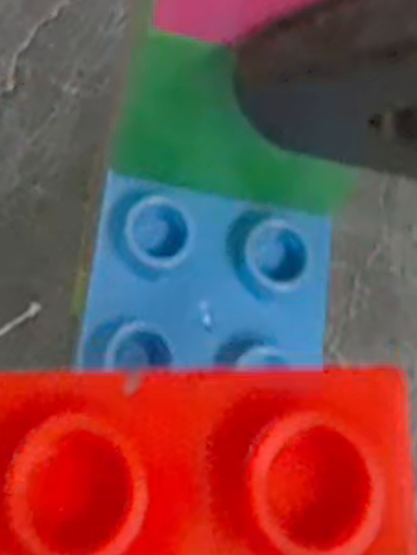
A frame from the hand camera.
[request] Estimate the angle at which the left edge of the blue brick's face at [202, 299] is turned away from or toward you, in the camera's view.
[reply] Toward me by 8 degrees
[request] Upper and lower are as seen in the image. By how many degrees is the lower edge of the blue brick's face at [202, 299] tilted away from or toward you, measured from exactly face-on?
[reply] Toward me by 16 degrees
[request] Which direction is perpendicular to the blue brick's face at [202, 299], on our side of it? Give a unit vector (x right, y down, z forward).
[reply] [0.13, -0.30, -0.95]
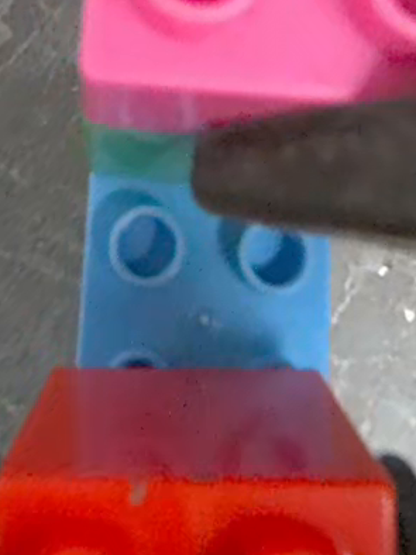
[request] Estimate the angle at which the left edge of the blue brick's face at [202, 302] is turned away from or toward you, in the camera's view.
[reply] Toward me by 6 degrees
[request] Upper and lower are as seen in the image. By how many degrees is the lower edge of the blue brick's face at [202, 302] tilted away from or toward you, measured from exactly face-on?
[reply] Away from me by 5 degrees
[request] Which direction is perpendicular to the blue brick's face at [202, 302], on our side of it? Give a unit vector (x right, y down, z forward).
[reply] [0.12, 0.06, -0.99]
